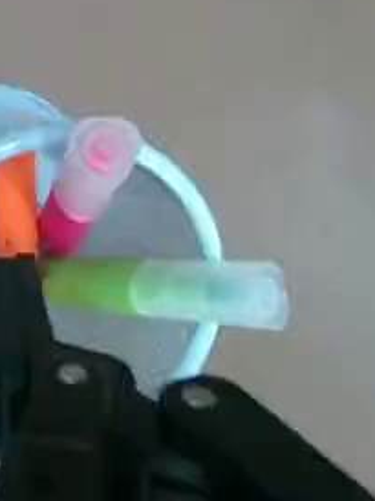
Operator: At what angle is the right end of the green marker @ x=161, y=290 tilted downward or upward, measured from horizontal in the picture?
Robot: 4 deg downward.
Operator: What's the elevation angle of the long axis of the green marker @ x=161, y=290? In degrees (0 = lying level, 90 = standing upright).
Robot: 47 deg.
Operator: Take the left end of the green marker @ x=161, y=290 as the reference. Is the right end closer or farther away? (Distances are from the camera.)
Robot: Closer.
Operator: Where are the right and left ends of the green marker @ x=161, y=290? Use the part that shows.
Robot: x=288, y=299 and x=44, y=281
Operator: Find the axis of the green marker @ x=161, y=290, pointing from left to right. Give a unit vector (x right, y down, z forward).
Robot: [0.92, 0.00, -0.40]
